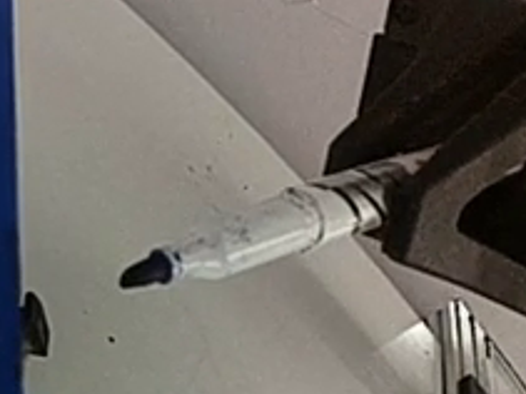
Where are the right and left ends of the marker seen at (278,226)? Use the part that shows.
(434,164) and (123,290)
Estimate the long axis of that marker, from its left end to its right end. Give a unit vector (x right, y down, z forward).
x=0.66, y=-0.25, z=0.71
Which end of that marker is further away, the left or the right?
Right.
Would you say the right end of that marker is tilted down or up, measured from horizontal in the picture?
Up.
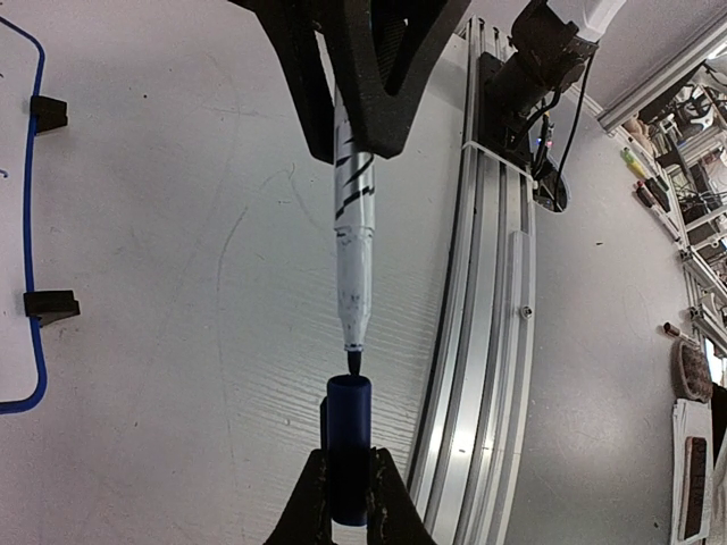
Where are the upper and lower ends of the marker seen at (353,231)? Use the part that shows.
(347,88) and (358,374)
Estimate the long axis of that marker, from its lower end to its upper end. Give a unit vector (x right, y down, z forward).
x=-0.04, y=-1.00, z=0.01
